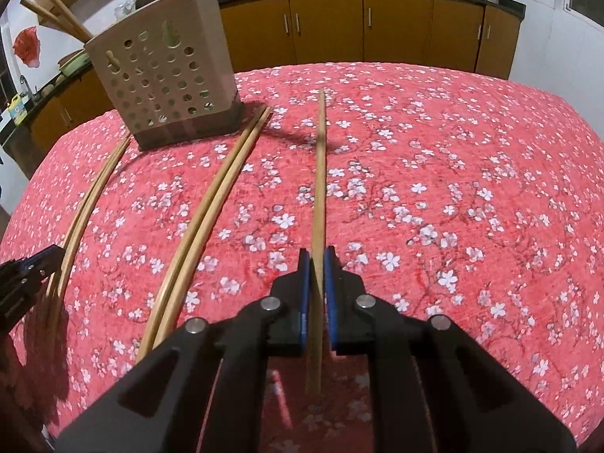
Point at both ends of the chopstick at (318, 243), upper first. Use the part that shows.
(322, 89) and (314, 394)
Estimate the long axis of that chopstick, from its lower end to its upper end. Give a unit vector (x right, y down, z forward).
(0.06, -0.83, 0.55)
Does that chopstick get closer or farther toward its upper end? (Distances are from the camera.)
farther
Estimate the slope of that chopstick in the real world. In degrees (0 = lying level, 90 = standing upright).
1°
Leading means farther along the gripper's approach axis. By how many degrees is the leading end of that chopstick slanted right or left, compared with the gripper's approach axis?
right by 2°
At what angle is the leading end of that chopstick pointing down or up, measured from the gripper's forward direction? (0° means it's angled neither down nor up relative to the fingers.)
up by 34°
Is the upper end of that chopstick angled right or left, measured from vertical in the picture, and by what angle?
right by 2°
